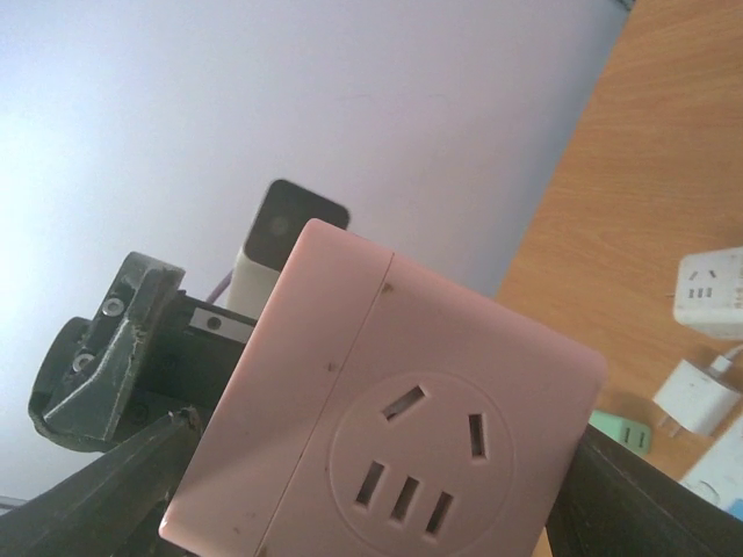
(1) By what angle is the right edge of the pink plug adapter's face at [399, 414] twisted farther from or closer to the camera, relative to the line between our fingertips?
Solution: farther by 4 degrees
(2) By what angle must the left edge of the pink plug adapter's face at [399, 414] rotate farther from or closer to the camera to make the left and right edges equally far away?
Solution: turn it farther from the camera by 7 degrees
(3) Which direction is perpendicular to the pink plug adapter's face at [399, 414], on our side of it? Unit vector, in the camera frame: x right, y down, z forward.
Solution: (0.07, -0.08, -0.99)
